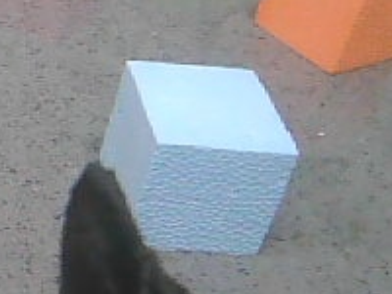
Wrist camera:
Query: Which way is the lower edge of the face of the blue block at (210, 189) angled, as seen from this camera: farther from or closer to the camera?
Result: farther
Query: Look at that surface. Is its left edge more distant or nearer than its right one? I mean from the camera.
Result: nearer
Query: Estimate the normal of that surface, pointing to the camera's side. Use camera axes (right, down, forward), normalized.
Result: [0.22, 0.63, -0.75]
